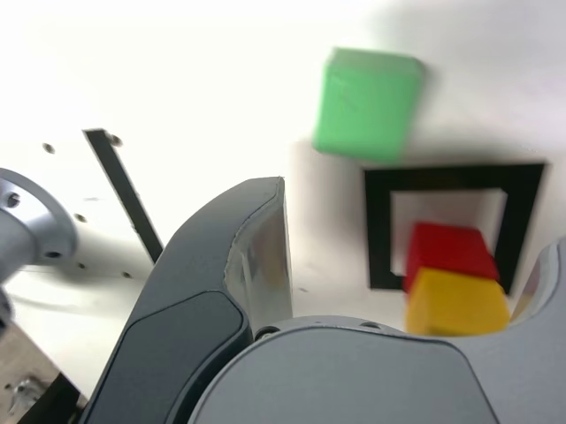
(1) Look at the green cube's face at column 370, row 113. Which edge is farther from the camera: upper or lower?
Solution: Lower.
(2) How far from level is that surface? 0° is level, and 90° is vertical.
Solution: 2 deg.
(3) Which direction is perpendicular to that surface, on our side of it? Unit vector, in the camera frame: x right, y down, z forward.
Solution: (-0.23, 0.55, -0.80)
